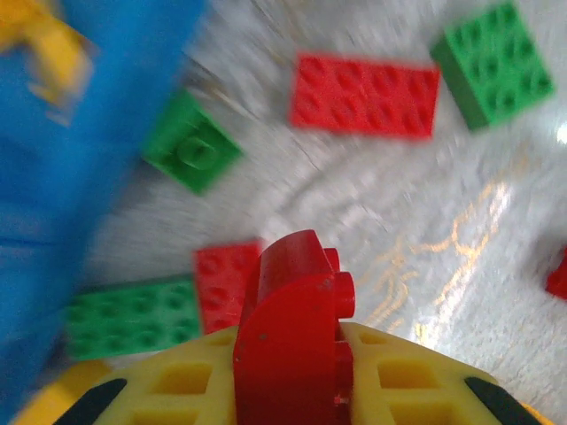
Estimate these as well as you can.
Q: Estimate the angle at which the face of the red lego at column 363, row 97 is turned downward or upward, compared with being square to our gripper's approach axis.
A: 20 deg up
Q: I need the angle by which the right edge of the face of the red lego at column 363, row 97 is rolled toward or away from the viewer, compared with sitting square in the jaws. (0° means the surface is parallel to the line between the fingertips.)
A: 0 deg
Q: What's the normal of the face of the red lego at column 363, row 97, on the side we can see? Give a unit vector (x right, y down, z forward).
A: x=-0.03, y=0.09, z=-1.00
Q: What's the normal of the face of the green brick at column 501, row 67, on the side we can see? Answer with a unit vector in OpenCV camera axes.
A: x=-0.08, y=0.08, z=-0.99
